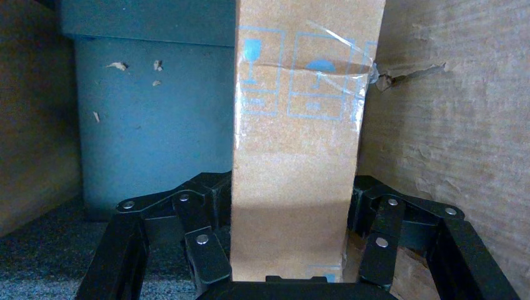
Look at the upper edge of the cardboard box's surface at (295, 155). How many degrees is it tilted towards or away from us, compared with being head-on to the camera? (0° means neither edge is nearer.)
11° towards.

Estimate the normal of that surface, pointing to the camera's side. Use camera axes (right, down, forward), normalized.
[0.05, 0.17, -0.98]

